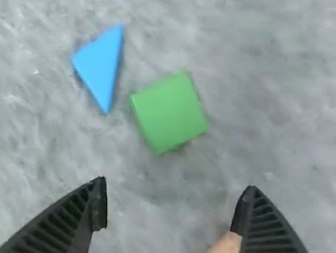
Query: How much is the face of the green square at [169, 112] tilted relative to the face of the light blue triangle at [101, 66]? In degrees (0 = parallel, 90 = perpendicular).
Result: 1°
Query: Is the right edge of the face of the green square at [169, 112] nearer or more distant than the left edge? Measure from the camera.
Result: more distant
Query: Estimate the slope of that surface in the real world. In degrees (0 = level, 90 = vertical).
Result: 0°
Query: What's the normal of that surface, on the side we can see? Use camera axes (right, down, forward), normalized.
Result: x=0.30, y=0.03, z=-0.95
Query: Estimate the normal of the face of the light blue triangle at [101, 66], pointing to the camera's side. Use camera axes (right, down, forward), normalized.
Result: x=0.30, y=0.00, z=-0.96
